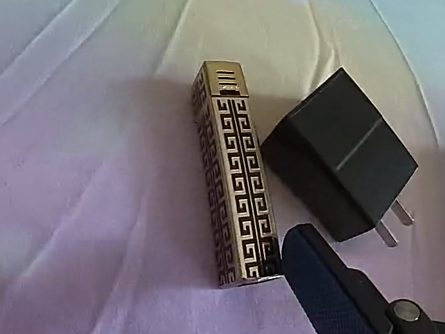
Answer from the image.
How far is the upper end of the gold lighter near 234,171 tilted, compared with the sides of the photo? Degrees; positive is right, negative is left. -12
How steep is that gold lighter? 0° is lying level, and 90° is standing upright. 1 degree
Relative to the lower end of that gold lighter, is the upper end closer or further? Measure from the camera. further
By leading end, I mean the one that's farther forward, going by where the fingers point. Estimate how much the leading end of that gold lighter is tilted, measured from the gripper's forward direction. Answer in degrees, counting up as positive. 44
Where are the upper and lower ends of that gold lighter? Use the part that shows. 208,60 and 254,283
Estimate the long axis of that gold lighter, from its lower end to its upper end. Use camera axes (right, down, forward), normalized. x=-0.19, y=-0.91, z=0.36
